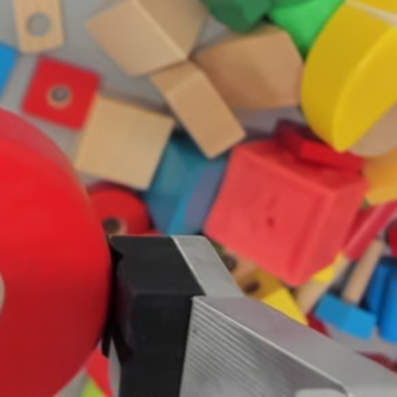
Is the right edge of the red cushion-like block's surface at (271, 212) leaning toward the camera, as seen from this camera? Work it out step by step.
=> Normal (right, down, forward): x=-0.47, y=0.18, z=-0.86
Result: Yes
